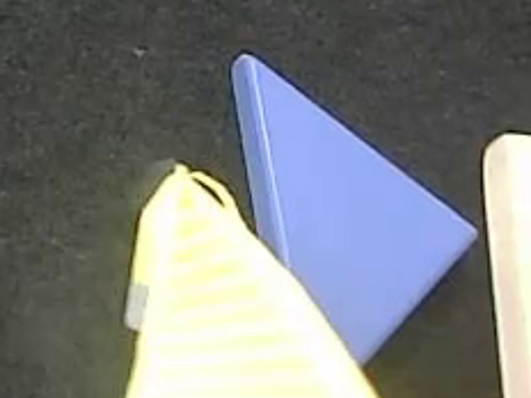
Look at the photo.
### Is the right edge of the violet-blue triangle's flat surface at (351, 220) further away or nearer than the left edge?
Further away

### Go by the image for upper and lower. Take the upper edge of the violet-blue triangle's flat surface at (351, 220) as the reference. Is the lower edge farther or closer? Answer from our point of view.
Closer

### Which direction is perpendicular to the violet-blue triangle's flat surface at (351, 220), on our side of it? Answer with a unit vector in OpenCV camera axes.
x=0.32, y=-0.41, z=-0.85

